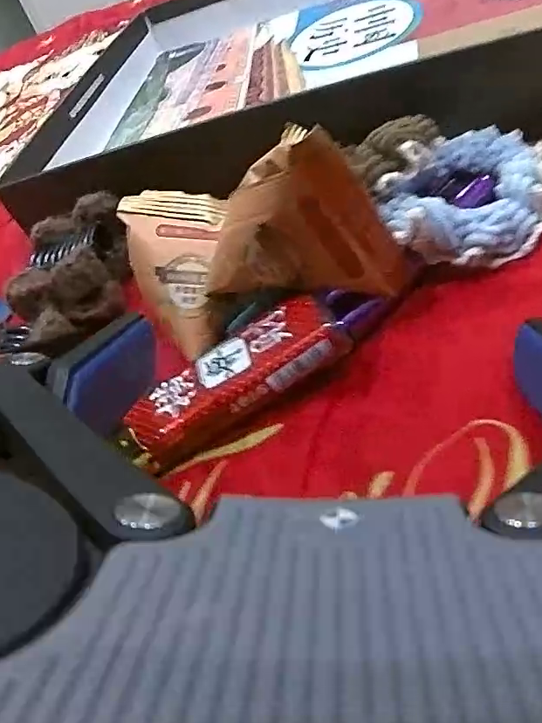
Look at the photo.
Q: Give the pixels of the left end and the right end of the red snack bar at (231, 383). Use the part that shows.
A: (129, 452) and (332, 311)
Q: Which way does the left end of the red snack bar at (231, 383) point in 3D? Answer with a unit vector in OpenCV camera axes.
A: x=-0.80, y=0.58, z=0.14
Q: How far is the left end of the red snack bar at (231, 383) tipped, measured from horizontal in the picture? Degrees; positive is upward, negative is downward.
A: -35
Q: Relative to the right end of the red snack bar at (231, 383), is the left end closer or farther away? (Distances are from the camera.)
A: Farther away
